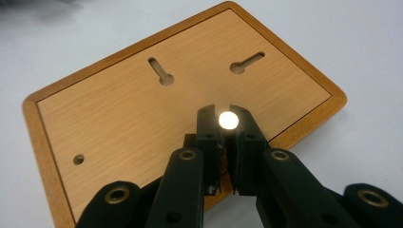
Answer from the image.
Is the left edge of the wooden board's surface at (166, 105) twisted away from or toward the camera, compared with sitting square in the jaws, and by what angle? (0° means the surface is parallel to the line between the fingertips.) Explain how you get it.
Normal (right, down, forward): [-0.03, -0.46, -0.89]
Line between the fingertips: [1.00, 0.01, 0.01]
Result: away from the camera by 2 deg
